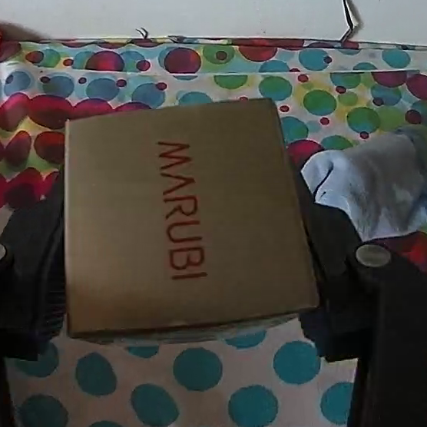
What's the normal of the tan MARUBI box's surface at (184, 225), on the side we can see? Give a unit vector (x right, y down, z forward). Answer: (0.02, -0.33, -0.94)
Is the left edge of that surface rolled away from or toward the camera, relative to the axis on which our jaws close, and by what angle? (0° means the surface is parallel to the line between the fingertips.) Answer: 3° away.
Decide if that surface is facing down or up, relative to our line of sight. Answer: Up.
